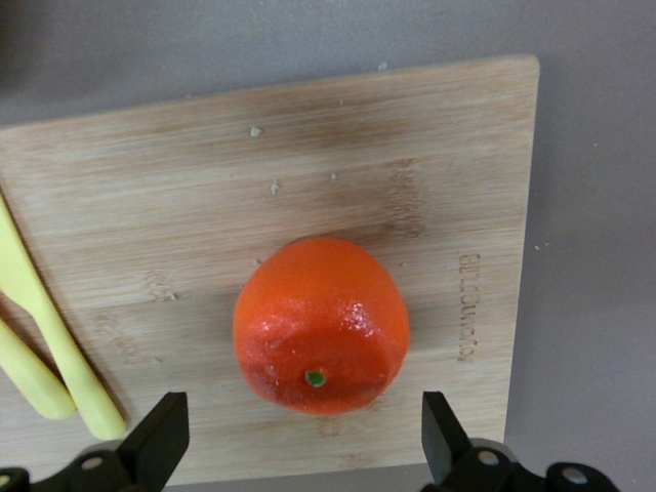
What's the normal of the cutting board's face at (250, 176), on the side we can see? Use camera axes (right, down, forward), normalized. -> x=0.00, y=0.44, z=-0.90
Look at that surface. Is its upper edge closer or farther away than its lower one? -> closer
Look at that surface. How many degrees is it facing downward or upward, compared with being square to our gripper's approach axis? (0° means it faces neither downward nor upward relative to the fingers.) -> 22 deg down
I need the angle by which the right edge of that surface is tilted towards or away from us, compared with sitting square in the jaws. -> 0 deg
